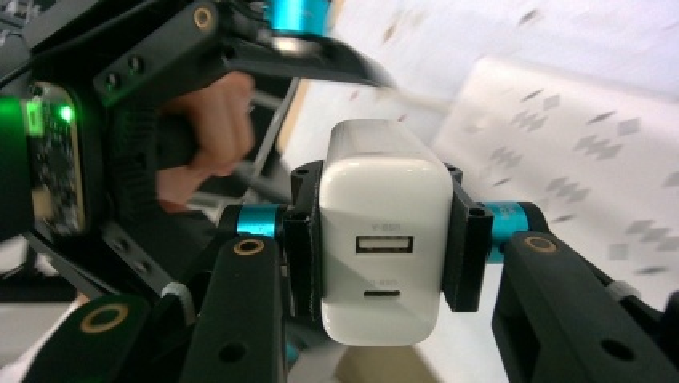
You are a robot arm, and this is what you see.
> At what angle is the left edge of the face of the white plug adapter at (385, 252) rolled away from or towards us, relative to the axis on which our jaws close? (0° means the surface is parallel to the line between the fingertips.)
Towards by 1°
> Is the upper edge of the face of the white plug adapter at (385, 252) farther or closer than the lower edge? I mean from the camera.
Closer
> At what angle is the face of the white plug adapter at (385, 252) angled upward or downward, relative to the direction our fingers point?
Down by 1°
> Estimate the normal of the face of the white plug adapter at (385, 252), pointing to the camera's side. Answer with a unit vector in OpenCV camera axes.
(0.02, 0.33, -0.94)
